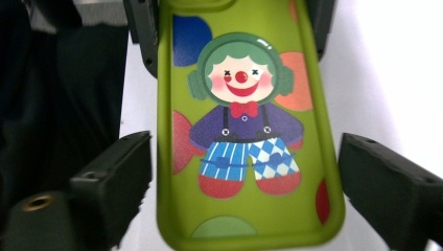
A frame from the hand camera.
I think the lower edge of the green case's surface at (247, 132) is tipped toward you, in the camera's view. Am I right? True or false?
true
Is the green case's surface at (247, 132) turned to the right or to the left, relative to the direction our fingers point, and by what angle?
0 deg
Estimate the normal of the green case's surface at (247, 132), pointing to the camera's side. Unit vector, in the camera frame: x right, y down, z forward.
x=0.01, y=-0.26, z=-0.96
